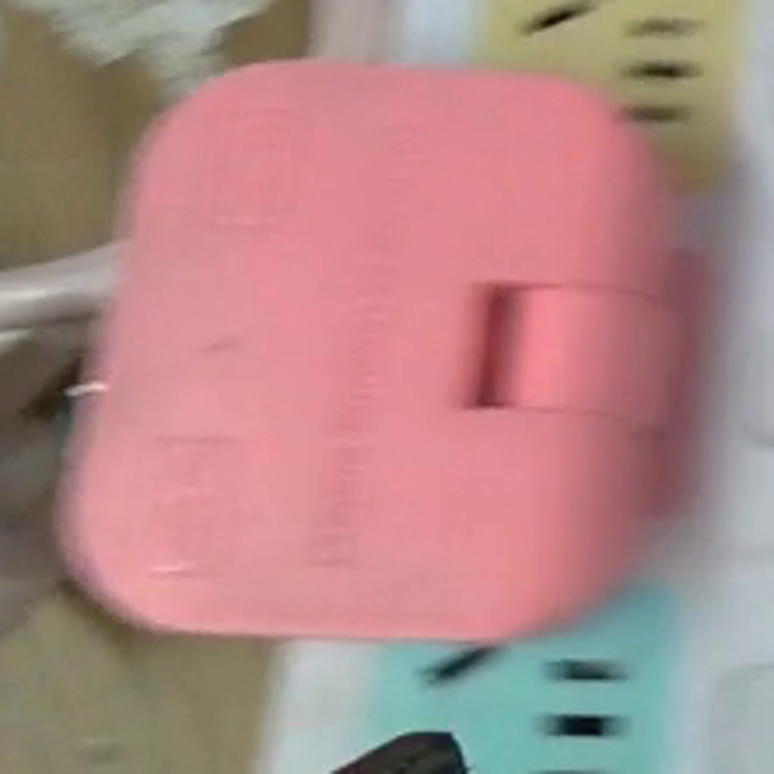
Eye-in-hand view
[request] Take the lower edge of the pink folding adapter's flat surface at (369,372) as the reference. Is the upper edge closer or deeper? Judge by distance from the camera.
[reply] deeper
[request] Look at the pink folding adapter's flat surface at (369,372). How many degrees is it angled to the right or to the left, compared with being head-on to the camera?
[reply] left by 22 degrees
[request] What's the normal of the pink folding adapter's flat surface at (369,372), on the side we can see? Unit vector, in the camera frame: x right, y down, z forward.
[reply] x=-0.36, y=-0.20, z=-0.91
